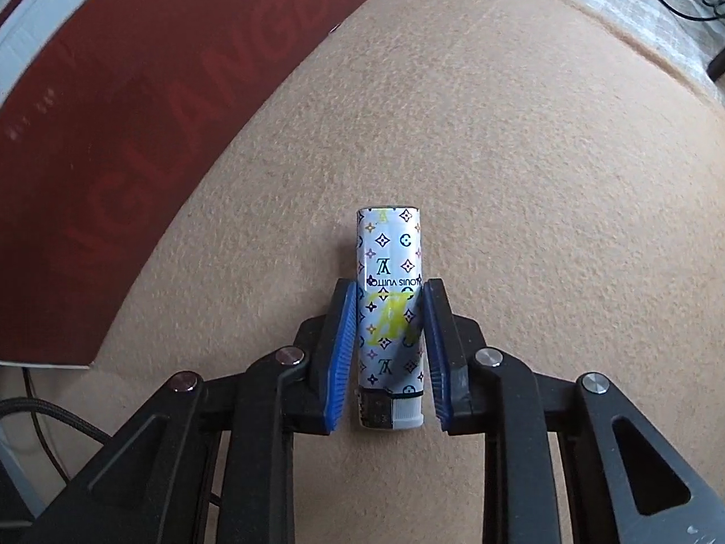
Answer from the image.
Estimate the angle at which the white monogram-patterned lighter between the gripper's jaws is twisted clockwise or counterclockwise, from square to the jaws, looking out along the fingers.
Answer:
1 degree counterclockwise.
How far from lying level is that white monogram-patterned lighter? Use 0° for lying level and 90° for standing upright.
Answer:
7 degrees.
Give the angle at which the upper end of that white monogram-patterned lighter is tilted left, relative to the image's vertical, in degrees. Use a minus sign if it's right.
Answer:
1
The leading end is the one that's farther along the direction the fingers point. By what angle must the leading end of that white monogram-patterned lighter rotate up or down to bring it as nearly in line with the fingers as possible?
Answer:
Turn it 61 degrees down.
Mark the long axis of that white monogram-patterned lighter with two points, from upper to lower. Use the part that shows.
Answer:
(387, 206) and (390, 430)
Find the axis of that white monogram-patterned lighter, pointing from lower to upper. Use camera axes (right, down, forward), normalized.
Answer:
x=0.00, y=-1.00, z=0.05
